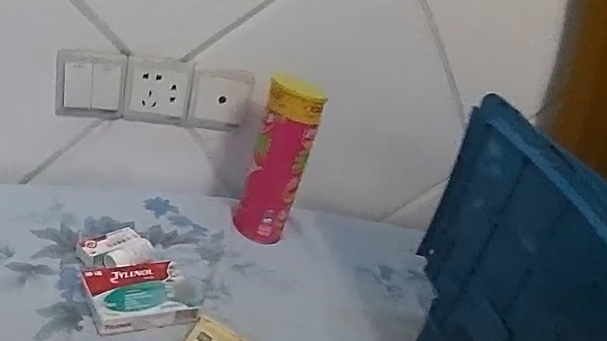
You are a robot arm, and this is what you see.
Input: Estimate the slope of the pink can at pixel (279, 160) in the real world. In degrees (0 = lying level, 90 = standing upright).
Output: 89 degrees.
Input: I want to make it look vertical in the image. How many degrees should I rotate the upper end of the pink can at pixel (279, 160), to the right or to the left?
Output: Turn it 17 degrees to the left.
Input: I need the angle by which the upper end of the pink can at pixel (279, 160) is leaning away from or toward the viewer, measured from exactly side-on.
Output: 22 degrees toward the viewer.
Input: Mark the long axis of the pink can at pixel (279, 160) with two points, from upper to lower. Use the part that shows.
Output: (301, 79) and (252, 239)
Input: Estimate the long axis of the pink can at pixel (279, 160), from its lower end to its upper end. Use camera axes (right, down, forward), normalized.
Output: x=0.35, y=-0.86, z=-0.37
